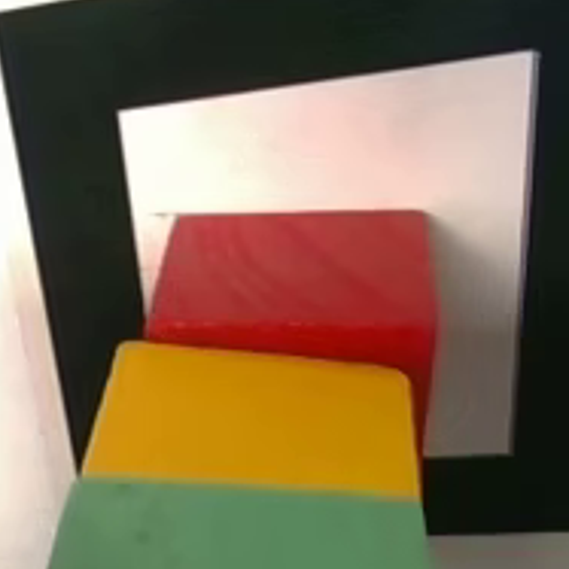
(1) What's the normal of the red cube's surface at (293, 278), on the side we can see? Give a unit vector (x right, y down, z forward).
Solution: [0.02, -0.89, -0.46]
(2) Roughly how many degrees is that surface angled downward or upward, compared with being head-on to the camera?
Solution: up by 63°
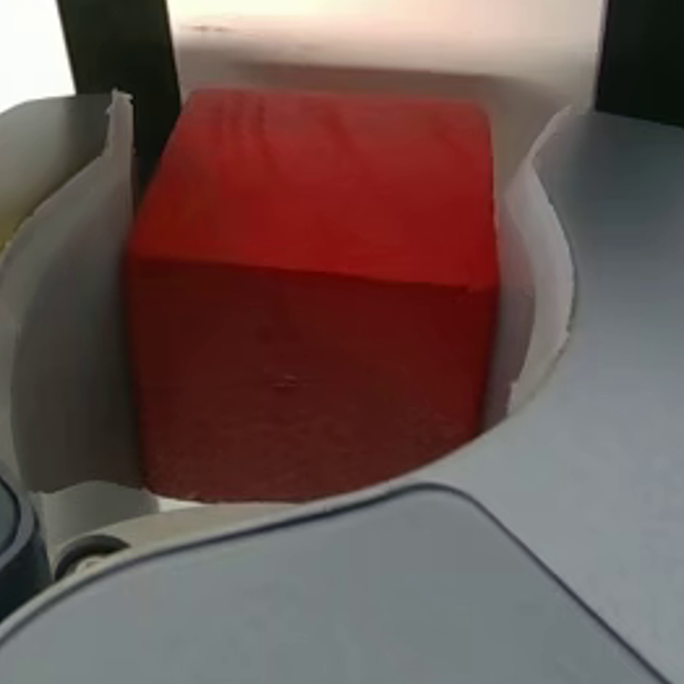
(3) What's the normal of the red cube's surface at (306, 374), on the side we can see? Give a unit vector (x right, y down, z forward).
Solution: [-0.08, 0.58, -0.81]
